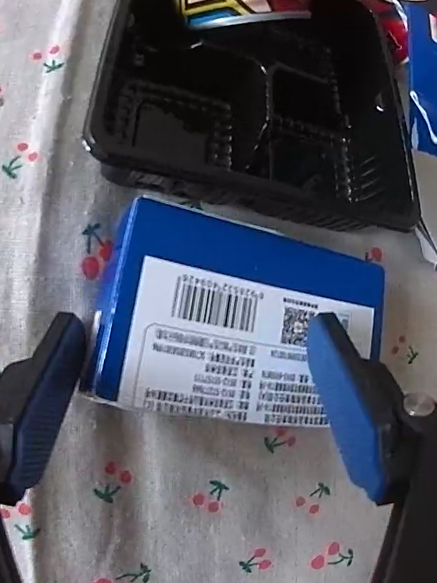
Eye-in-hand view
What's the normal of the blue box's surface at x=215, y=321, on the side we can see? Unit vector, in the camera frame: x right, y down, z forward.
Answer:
(0.38, -0.16, -0.91)
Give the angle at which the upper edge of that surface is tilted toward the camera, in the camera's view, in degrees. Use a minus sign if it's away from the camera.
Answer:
-6
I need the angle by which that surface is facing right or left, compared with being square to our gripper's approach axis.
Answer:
right by 23 degrees
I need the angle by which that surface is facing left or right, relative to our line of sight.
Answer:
right by 22 degrees
